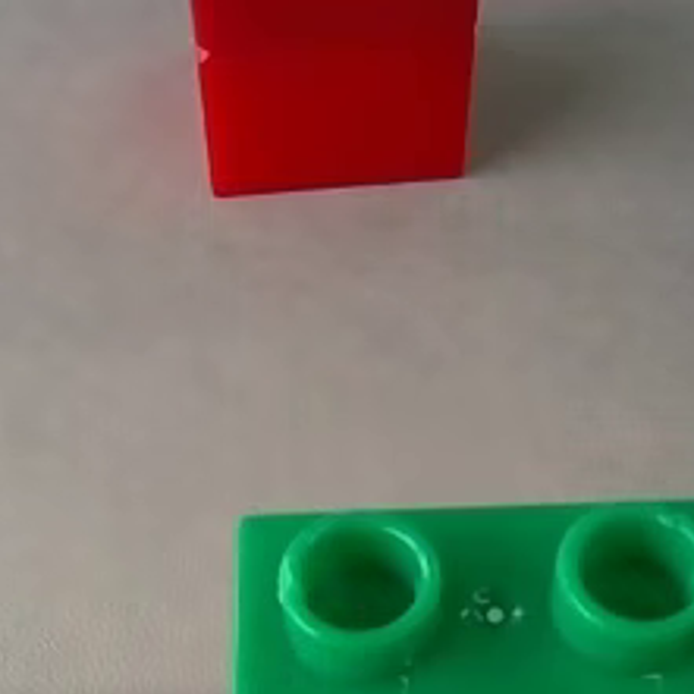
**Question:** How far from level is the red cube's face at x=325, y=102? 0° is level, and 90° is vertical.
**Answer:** 61°

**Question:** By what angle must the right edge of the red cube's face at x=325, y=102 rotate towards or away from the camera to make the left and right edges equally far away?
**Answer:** Turn it towards the camera by 6°

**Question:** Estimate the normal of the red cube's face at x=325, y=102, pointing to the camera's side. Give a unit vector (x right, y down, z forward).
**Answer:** x=0.11, y=0.27, z=-0.95

